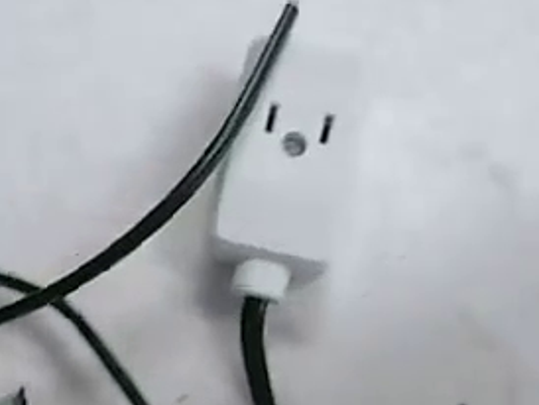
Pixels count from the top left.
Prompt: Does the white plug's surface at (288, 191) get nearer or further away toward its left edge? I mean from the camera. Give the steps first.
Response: Normal (right, down, forward): [0.13, -0.27, -0.95]
Result: Nearer.

